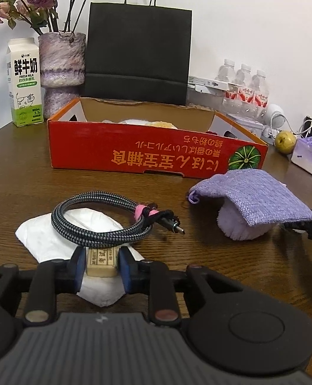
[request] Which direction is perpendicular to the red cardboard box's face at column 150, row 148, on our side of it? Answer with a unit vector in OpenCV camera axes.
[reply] x=0.12, y=0.58, z=-0.81
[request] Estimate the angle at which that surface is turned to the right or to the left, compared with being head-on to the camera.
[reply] To the right by 7°.
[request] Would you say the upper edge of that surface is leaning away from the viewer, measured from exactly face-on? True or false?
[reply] False.
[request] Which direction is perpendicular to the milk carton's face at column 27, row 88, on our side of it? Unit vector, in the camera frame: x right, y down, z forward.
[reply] x=0.68, y=0.46, z=-0.57
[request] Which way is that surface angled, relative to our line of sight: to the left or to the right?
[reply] To the right.
